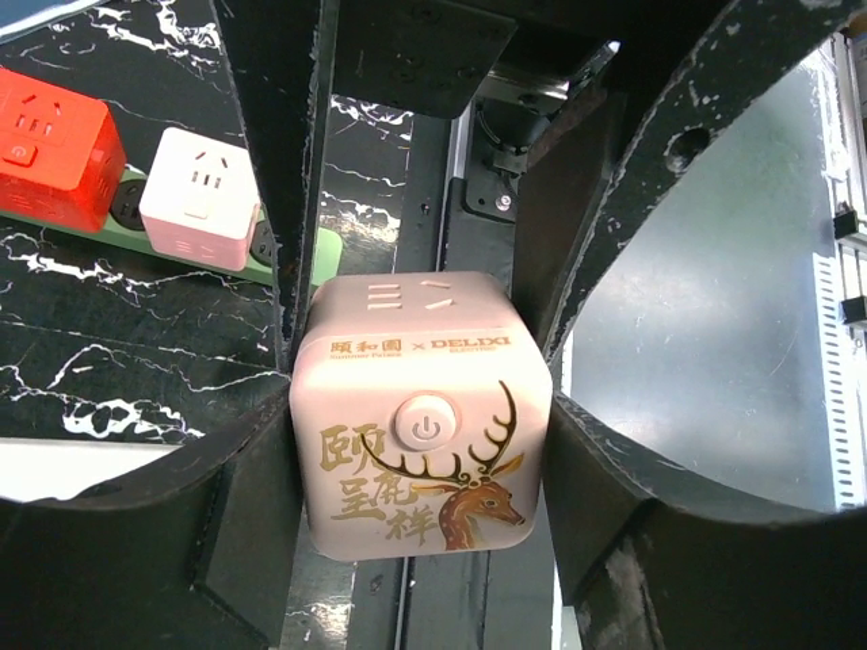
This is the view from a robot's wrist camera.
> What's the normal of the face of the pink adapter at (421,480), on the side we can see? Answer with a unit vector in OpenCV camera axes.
(0.09, 0.42, -0.90)
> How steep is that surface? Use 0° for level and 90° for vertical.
41°
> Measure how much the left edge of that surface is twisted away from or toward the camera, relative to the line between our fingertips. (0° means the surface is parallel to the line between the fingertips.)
6° toward the camera
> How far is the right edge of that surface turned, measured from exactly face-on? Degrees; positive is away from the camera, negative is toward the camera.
6
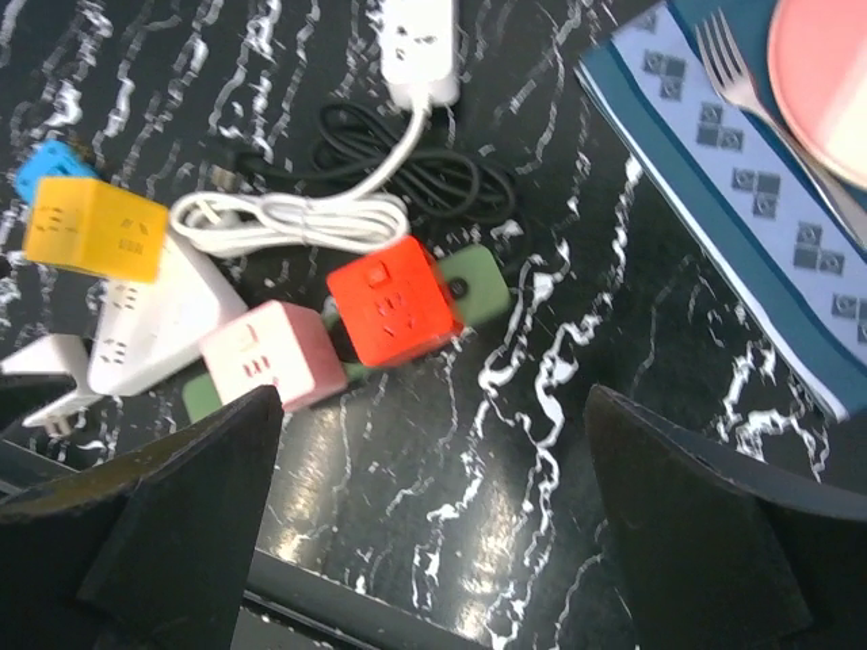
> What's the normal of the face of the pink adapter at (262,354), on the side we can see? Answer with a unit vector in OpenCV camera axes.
(-0.18, -0.09, -0.98)
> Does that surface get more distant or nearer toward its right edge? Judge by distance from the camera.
Nearer
